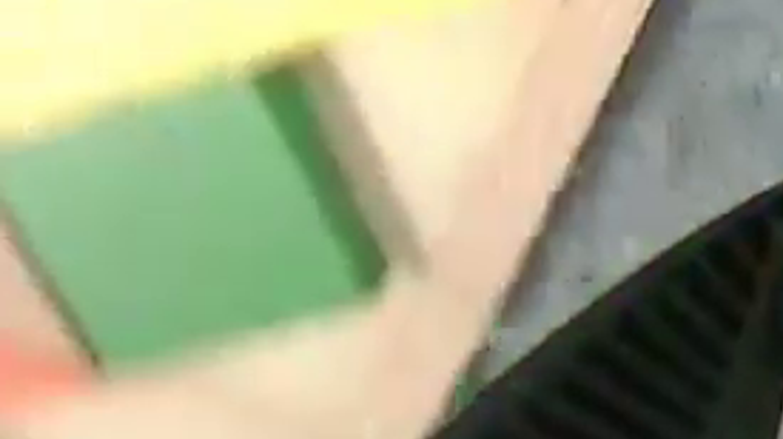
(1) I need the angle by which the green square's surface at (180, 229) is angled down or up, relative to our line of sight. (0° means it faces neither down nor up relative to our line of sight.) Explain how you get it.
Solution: Normal (right, down, forward): x=-0.23, y=0.45, z=-0.86
Result: 28 degrees down
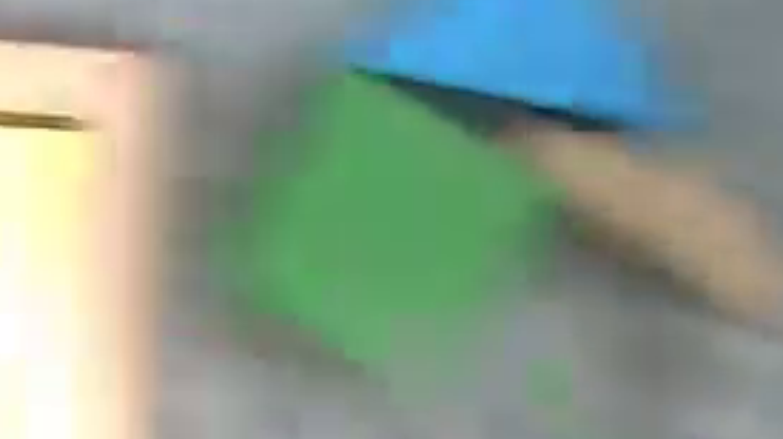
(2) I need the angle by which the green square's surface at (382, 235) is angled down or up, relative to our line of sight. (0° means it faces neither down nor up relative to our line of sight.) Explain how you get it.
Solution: Normal (right, down, forward): x=0.24, y=0.09, z=-0.97
Result: 6 degrees down
